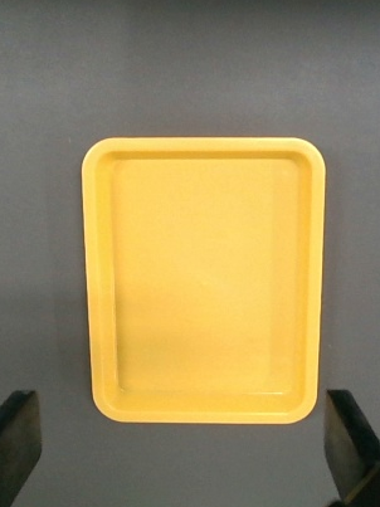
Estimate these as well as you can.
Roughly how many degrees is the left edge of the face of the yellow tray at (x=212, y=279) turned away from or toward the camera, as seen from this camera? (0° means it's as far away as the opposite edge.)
1 degree away
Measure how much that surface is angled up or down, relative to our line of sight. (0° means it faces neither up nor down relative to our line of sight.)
15 degrees down
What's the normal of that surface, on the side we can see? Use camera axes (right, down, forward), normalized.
x=-0.06, y=0.20, z=-0.98
